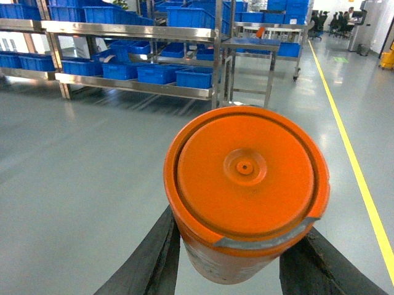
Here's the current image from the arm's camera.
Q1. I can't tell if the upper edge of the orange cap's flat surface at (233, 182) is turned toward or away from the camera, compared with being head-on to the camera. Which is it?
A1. away

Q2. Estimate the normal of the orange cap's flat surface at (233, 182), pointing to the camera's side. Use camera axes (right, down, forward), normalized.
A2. x=-0.06, y=-0.35, z=-0.93

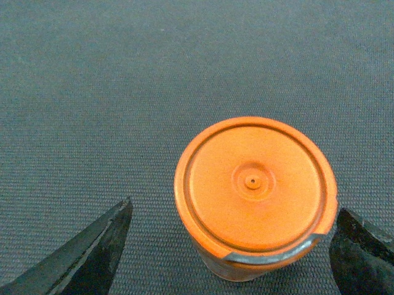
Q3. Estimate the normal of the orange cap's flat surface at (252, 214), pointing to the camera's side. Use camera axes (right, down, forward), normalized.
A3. x=-0.05, y=-0.47, z=-0.88

